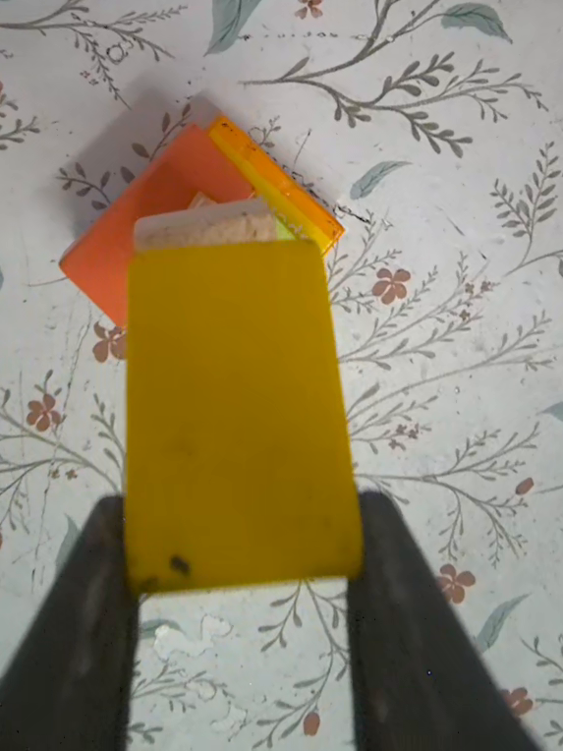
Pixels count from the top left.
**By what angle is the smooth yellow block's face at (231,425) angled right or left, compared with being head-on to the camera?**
left by 3 degrees

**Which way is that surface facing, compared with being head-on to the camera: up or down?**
up

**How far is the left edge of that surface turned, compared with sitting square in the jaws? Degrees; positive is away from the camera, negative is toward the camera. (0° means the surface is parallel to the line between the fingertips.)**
3

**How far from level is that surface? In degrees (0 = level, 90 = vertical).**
39 degrees

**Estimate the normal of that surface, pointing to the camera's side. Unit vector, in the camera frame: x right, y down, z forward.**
x=0.01, y=-0.23, z=-0.97

